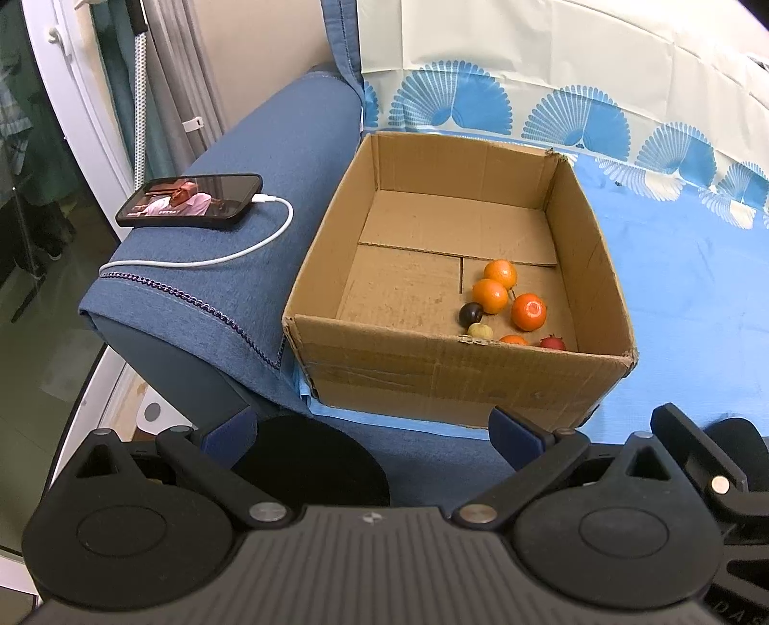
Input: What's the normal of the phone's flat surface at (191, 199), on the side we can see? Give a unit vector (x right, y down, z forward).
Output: x=0.04, y=-0.60, z=-0.80
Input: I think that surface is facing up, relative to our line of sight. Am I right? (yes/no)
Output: yes
